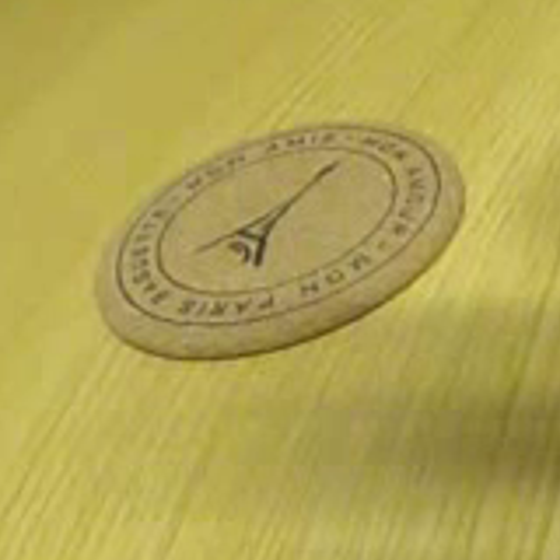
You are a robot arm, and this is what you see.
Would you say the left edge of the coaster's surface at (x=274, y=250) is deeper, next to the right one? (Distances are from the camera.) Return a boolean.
True
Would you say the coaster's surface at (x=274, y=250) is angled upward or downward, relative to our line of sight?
Up.
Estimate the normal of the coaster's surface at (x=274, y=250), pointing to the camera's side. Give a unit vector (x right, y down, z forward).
x=-0.32, y=-0.73, z=-0.60
